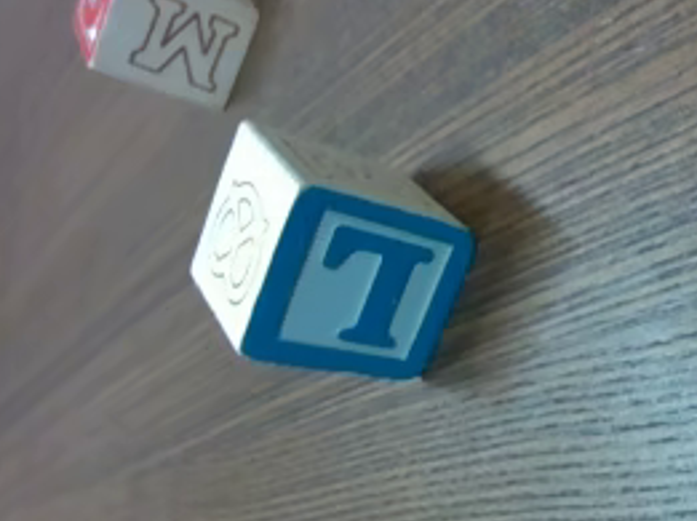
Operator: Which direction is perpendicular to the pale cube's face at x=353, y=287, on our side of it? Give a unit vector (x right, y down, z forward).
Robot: (0.30, 0.40, -0.87)
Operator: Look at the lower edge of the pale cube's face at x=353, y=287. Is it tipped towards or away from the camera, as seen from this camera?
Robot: Away.
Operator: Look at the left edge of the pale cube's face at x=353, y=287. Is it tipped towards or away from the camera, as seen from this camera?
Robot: Towards.
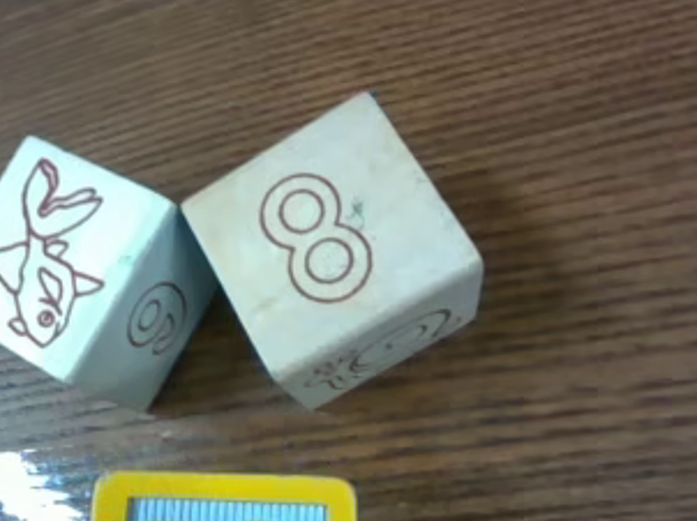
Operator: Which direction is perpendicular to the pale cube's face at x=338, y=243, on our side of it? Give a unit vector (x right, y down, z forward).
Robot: (-0.12, -0.33, -0.94)
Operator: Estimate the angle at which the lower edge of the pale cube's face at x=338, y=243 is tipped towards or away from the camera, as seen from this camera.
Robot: 21 deg towards.
